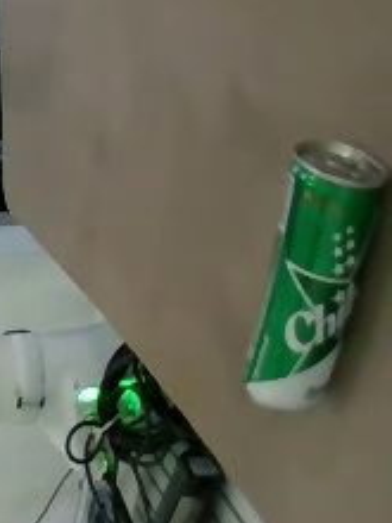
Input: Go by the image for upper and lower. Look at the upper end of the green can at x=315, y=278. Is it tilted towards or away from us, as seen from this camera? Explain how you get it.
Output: Ends: upper x=344, y=142; lower x=276, y=411
Axis, lower to upper (right, down, forward): (0.20, -0.91, -0.37)
Result: towards us
